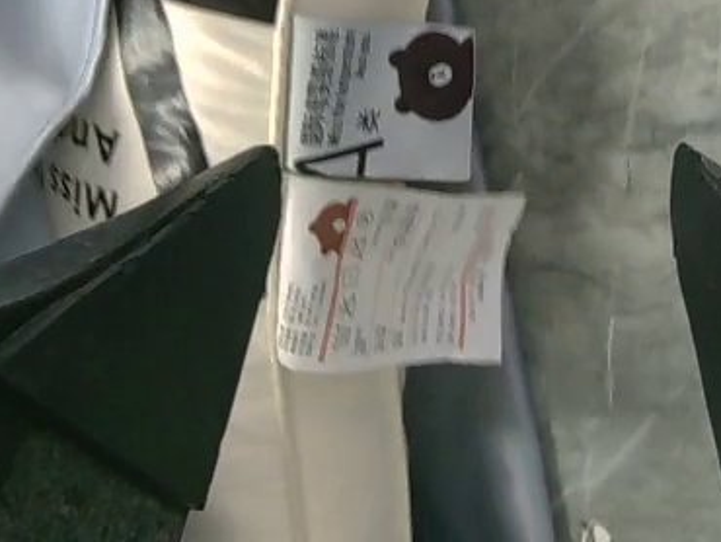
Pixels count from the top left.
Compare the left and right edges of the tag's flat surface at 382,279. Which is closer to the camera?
The left edge.
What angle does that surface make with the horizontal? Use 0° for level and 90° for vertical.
75°.
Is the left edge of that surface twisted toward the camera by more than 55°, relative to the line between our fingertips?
No.
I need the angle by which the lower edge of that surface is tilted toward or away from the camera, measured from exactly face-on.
28° away from the camera.
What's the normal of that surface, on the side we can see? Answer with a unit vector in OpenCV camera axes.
[0.44, 0.41, -0.80]
